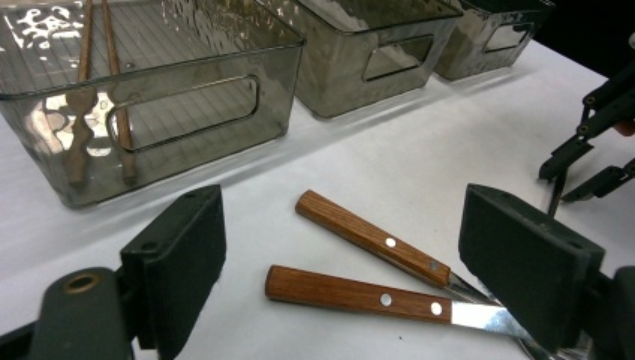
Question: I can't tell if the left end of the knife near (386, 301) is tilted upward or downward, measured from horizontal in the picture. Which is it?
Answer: upward

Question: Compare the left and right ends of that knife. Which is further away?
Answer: the right end

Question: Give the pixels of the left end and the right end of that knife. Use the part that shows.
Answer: (266, 280) and (530, 324)

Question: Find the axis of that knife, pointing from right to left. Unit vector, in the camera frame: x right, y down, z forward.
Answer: (-0.98, -0.19, -0.08)

